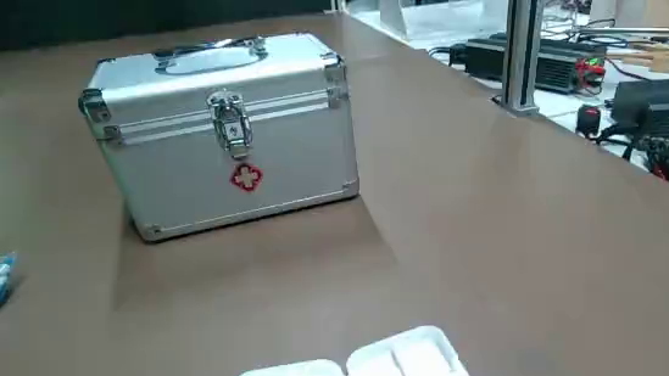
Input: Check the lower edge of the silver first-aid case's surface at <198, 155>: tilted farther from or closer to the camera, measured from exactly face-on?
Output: Farther.
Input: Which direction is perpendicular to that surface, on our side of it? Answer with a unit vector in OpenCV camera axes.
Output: (0.24, 0.40, -0.88)
